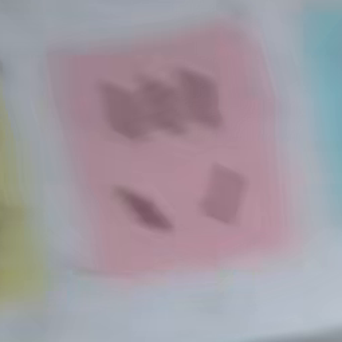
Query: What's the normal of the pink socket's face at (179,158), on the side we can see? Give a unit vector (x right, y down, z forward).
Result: x=-0.71, y=-0.13, z=-0.69
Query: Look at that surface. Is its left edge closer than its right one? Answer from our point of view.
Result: no
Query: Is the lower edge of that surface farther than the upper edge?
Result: no
